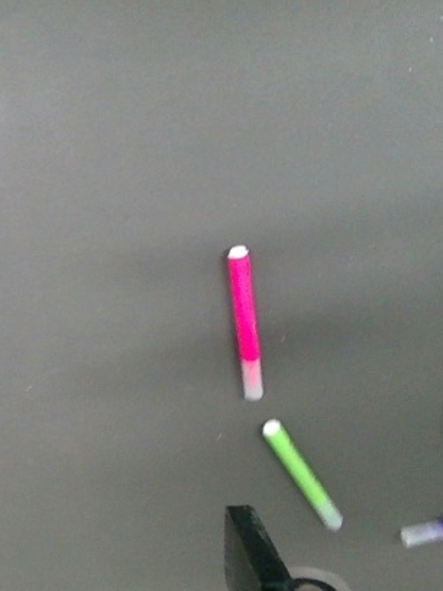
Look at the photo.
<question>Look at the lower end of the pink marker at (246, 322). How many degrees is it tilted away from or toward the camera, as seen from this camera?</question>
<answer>Away by 22°</answer>
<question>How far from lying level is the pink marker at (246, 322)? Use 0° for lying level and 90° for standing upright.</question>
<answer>2°</answer>
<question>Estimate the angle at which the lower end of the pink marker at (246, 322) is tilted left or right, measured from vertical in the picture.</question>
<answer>Right by 6°</answer>
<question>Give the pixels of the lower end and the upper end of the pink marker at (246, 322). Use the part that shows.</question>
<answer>(254, 399) and (237, 246)</answer>
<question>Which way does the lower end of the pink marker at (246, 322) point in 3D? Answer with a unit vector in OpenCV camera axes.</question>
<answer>x=0.12, y=0.94, z=0.32</answer>
